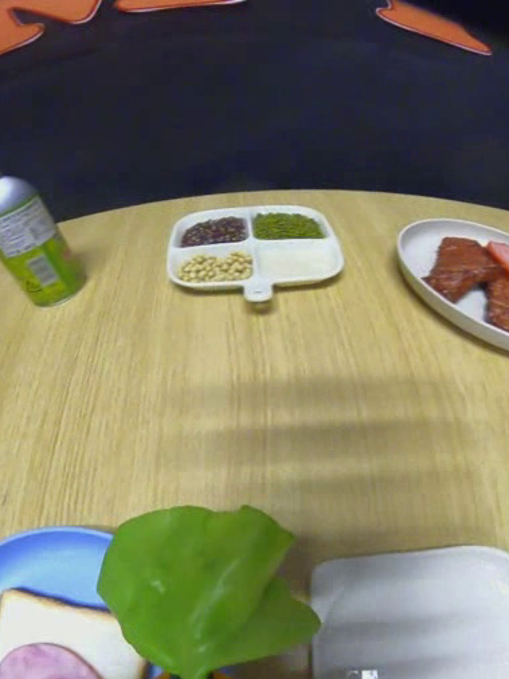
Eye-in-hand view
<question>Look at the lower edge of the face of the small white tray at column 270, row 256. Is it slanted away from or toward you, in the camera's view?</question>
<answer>Toward me.</answer>
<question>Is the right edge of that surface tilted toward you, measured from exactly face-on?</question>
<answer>Yes.</answer>
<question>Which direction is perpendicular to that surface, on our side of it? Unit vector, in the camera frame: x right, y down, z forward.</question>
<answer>(-0.10, -0.71, -0.70)</answer>
